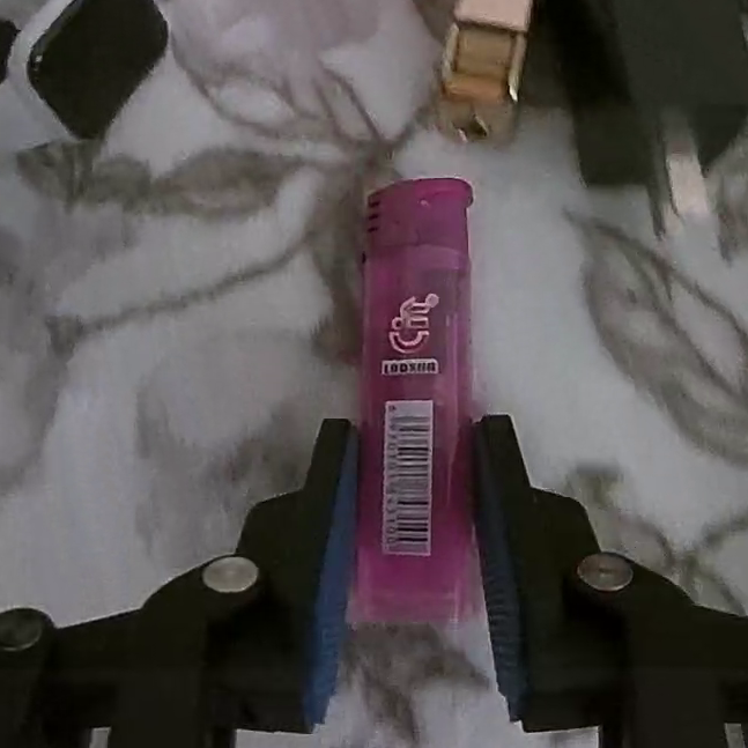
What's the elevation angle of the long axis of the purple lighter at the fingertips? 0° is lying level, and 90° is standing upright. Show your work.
Ends: lower (412, 622); upper (419, 178)
Axis, upper to lower (right, down, forward): (-0.03, 0.98, -0.19)
Up: (-0.14, -0.18, -0.98)
Result: 1°

